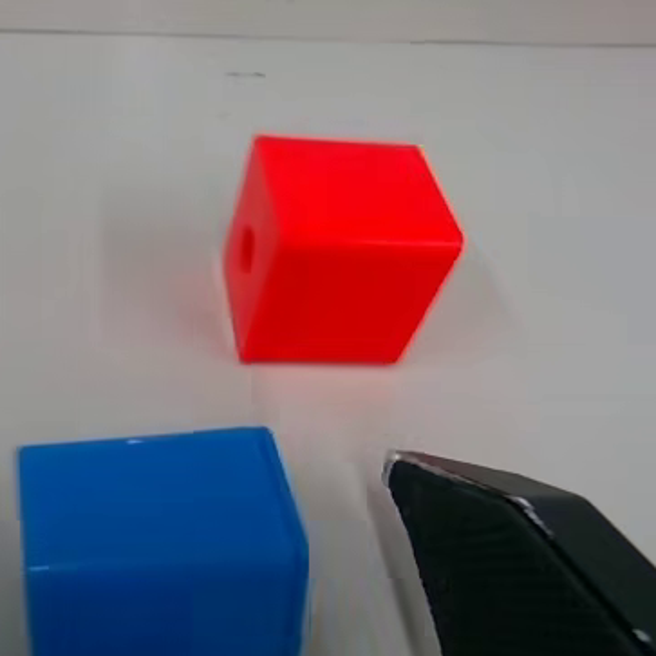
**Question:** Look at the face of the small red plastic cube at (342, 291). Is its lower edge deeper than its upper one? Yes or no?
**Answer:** yes

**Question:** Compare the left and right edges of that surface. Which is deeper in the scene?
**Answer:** right

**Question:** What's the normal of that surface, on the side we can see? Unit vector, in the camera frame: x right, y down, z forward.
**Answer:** x=0.21, y=0.67, z=-0.71

